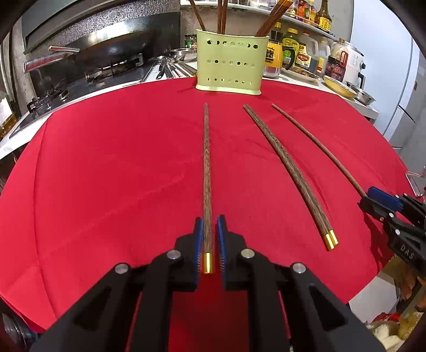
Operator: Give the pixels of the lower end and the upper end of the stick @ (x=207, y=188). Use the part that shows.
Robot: (x=209, y=273) and (x=205, y=103)
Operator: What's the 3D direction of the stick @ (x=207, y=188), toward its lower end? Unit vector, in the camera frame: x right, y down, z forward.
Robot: x=0.04, y=0.75, z=-0.66
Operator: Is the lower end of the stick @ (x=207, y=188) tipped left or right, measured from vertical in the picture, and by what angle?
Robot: 1° right
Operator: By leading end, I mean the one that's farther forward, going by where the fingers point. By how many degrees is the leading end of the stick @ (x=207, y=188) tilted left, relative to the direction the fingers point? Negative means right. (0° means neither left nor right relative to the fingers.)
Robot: 1
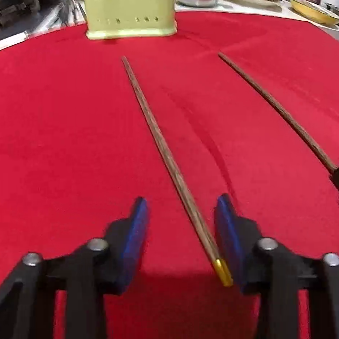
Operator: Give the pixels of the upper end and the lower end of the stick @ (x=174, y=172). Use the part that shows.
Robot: (x=122, y=56) and (x=229, y=286)
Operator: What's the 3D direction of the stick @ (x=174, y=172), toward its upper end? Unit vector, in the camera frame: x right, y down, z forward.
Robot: x=-0.35, y=-0.77, z=0.53
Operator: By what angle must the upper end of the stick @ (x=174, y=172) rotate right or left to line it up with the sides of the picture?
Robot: turn it 25° right
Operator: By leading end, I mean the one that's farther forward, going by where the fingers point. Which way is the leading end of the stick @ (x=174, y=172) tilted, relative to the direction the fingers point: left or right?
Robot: left
